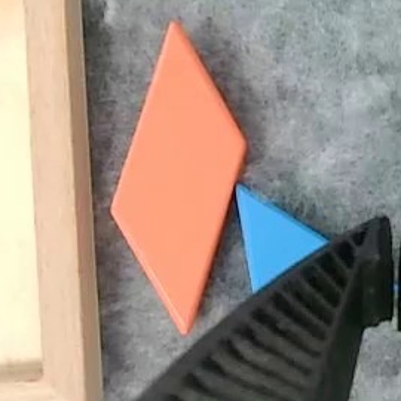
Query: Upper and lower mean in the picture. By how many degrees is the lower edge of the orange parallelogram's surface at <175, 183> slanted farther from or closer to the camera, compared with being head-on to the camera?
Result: 3° farther
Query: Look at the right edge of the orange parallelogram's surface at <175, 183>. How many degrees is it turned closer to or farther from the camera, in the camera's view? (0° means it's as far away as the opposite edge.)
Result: 12° closer
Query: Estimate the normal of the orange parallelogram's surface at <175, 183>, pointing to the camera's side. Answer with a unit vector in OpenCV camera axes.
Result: x=-0.17, y=0.07, z=-0.98
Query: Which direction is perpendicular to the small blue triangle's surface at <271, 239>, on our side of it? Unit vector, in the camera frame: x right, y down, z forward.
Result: x=-0.30, y=-0.02, z=-0.96
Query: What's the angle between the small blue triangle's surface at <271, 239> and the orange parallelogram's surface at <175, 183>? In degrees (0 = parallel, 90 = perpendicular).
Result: 9°
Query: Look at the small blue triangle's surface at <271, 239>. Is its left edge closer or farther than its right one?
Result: farther
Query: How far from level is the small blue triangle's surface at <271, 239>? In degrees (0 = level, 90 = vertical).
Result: 3°
